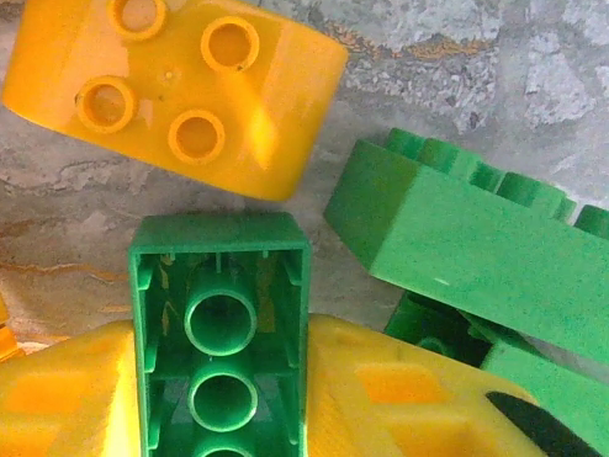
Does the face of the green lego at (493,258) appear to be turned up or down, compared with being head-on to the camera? down
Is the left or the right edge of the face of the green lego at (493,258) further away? right
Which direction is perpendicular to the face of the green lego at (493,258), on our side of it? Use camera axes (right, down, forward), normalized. [0.18, 0.30, -0.93]
